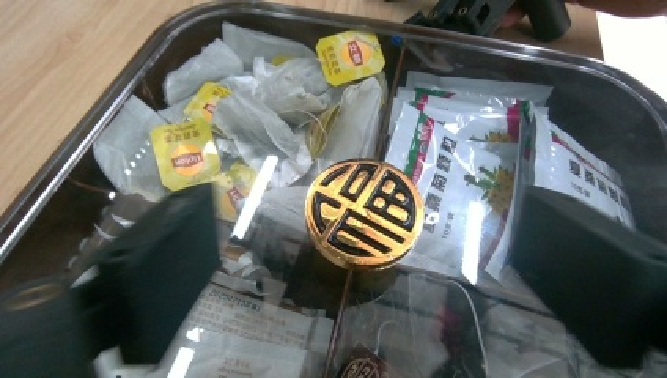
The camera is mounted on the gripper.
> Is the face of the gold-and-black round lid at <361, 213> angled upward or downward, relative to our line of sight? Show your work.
Normal (right, down, forward): (0.02, -0.45, -0.89)
Result: up
